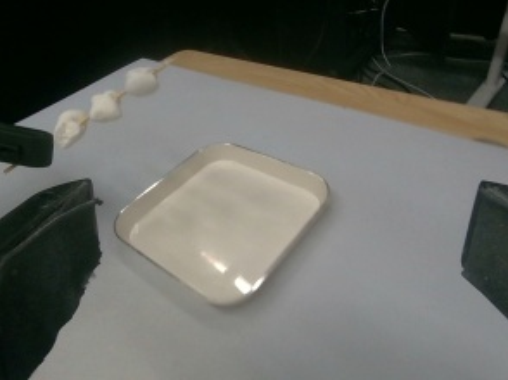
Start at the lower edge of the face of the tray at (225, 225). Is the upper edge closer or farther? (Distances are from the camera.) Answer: farther
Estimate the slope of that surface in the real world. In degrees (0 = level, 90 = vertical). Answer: 0 degrees
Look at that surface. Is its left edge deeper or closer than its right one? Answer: deeper
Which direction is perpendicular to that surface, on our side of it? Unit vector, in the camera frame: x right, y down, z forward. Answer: (-0.13, -0.74, -0.66)
